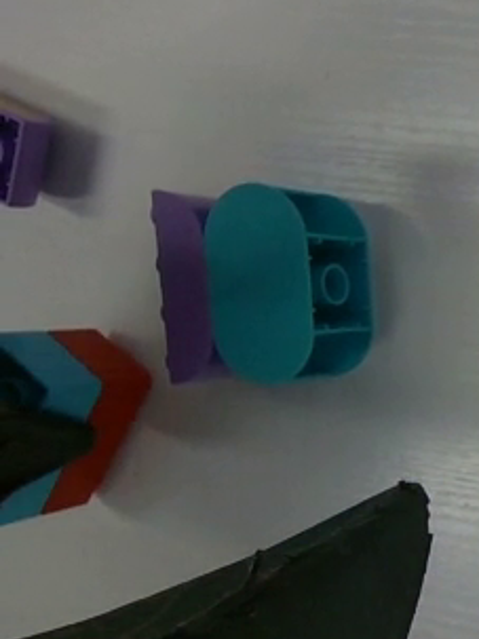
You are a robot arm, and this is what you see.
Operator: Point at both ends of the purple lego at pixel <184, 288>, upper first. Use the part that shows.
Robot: <175, 191> and <193, 382>
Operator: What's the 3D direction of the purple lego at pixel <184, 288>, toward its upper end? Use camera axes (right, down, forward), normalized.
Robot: (-0.06, -1.00, -0.01)
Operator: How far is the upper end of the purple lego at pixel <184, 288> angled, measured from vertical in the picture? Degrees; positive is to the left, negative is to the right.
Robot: 5
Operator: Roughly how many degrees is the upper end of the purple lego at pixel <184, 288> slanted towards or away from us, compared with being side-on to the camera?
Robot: away by 2 degrees
